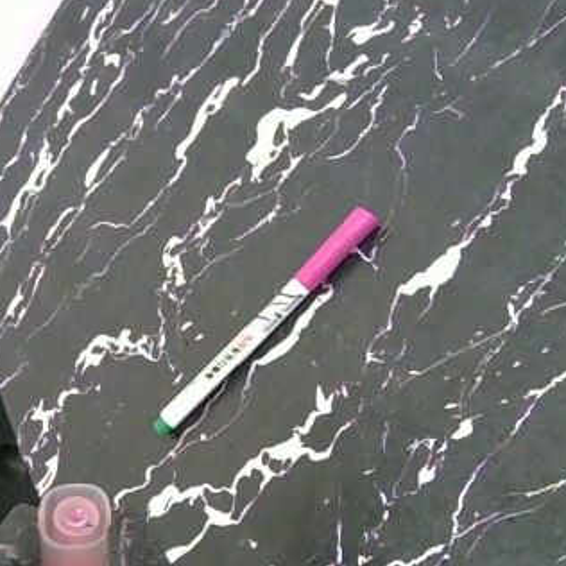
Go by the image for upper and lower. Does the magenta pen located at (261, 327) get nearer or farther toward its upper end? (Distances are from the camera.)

nearer

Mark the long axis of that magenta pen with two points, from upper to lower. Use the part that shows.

(372, 215) and (157, 431)

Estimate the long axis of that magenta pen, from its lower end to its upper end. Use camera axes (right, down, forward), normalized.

x=0.69, y=-0.71, z=-0.13

